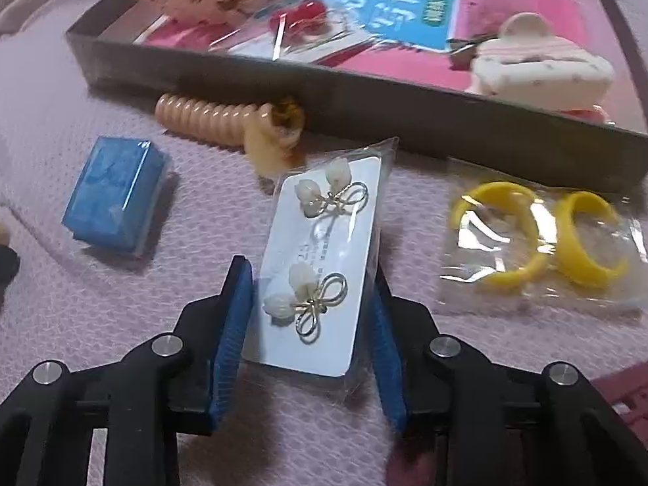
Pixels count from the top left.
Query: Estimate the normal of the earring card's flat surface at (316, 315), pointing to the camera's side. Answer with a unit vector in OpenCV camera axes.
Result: x=-0.38, y=-0.34, z=-0.86
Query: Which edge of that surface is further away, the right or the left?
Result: The left edge.
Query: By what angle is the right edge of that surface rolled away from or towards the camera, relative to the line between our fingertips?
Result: Towards the camera by 25°.
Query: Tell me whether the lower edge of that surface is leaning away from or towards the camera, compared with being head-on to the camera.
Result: Towards the camera.
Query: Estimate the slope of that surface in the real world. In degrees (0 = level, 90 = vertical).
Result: 20°.
